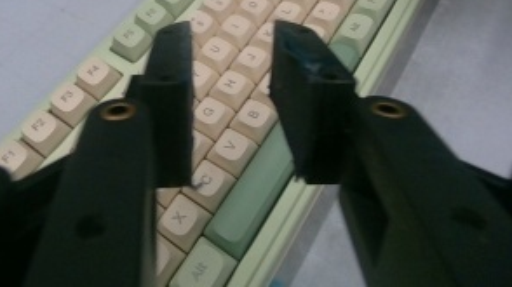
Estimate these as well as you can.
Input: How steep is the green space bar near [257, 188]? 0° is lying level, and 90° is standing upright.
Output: 0°
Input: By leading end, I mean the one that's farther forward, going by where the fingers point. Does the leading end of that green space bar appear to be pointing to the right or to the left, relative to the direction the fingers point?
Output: to the right
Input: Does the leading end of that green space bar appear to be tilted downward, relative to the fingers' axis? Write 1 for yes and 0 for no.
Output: 0
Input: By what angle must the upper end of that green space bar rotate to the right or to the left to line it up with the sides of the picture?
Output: turn it to the left by 30°
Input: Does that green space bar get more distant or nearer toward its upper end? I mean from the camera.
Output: more distant
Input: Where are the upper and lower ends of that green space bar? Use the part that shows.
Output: [290, 131] and [222, 249]
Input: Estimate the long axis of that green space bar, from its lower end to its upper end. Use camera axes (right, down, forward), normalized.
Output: [0.50, -0.79, 0.35]
